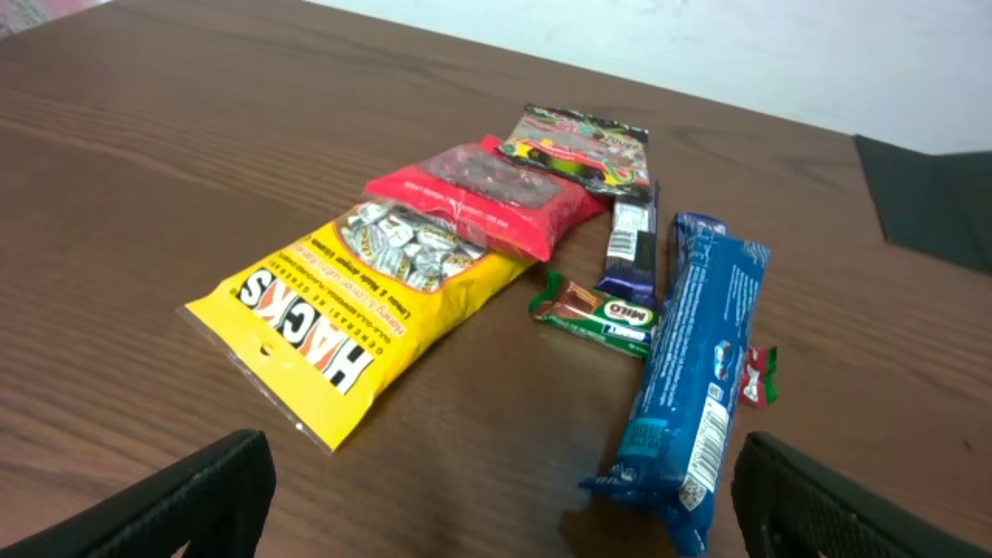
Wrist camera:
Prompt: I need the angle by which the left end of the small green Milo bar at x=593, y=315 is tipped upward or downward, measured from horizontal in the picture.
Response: 22 deg upward

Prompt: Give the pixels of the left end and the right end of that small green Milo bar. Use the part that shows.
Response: x=534, y=292 and x=654, y=339

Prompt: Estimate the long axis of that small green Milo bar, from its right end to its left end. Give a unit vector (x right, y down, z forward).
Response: x=-0.91, y=-0.36, z=0.21

